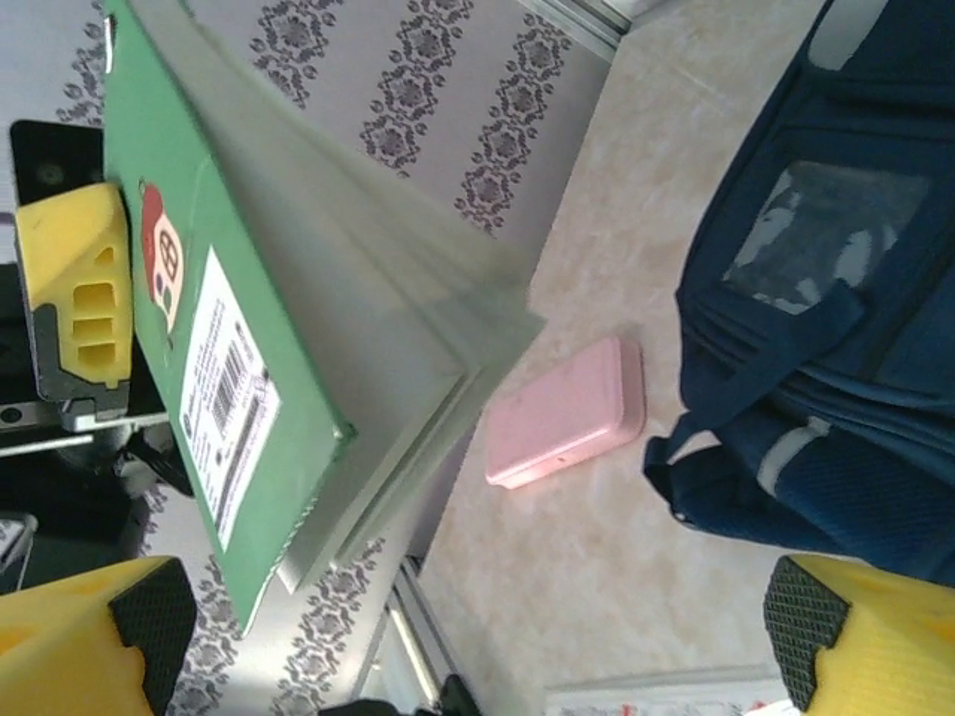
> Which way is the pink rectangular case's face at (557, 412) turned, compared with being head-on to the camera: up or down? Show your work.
Normal (right, down, forward): x=-0.86, y=-0.30, z=-0.42
Result: Up.
